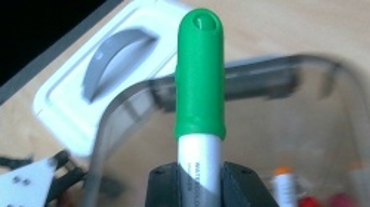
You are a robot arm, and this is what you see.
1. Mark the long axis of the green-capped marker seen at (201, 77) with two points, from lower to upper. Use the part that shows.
(201, 138) and (200, 9)
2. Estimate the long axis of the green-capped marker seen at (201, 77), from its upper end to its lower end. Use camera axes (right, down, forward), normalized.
(0.01, 0.95, -0.31)
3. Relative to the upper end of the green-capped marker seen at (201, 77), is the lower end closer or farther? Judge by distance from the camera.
Closer
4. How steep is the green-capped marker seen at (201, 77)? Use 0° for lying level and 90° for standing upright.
19 degrees
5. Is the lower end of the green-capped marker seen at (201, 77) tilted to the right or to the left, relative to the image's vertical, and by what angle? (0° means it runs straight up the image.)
1 degree to the right
